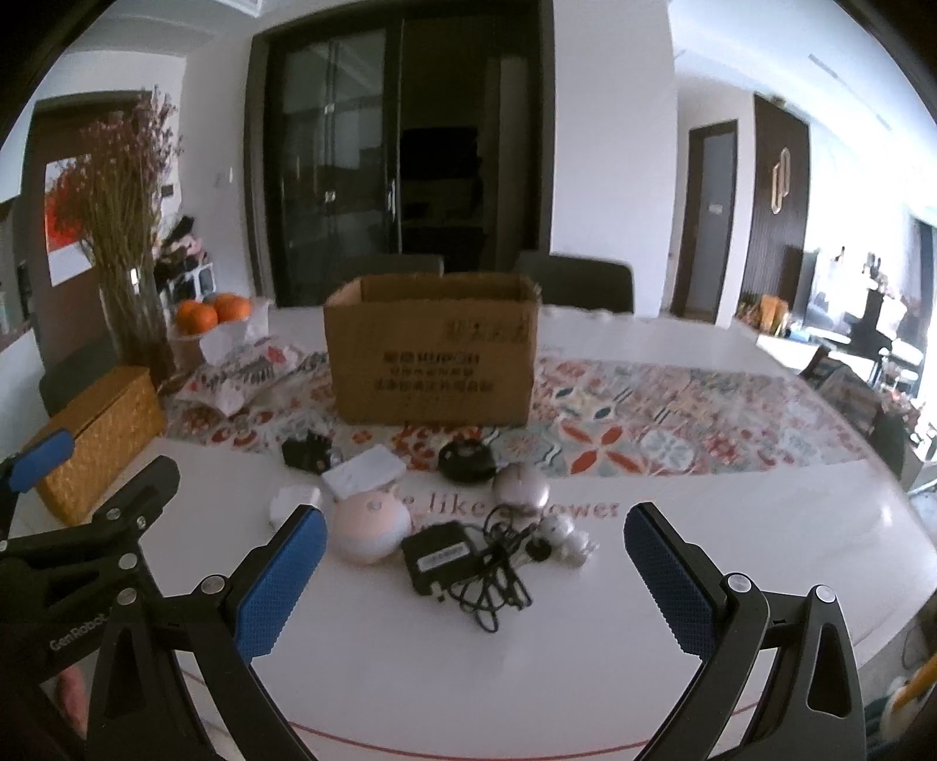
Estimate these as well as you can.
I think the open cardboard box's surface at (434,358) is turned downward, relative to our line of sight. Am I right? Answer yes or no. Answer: yes
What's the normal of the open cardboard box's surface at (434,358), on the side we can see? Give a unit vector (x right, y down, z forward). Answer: (-0.03, 0.49, -0.87)
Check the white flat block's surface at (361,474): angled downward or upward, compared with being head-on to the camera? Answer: up
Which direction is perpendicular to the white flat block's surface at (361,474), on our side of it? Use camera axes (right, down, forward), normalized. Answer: (0.02, -0.87, -0.50)
